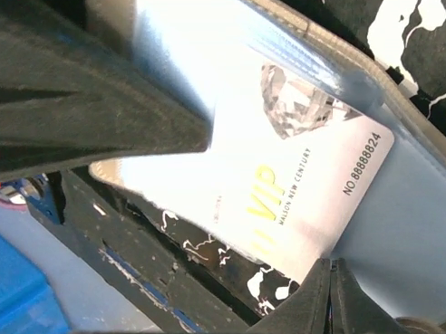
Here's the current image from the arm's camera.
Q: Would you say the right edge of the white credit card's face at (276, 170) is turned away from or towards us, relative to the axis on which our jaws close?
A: Towards us.
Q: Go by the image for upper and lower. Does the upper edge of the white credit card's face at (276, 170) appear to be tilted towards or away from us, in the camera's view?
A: Towards us.
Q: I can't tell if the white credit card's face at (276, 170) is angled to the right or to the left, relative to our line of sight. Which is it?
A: To the left.
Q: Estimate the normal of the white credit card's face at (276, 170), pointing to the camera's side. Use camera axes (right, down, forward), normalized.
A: [-0.57, 0.48, -0.67]
